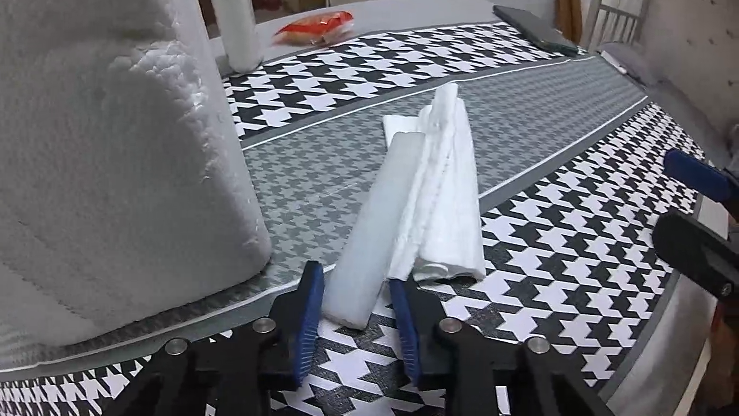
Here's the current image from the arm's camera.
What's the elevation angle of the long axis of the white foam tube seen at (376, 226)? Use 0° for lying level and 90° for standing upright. 5°
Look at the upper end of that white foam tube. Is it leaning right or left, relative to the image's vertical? Right
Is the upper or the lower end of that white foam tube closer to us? Lower
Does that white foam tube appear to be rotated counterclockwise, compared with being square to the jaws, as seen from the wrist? No
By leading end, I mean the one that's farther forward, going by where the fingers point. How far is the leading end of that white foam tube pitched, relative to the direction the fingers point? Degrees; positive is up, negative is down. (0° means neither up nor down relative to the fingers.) 43
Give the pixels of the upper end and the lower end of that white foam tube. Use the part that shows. (413, 130) and (337, 322)
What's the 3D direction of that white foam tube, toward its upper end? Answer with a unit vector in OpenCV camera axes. (0.34, -0.81, 0.47)
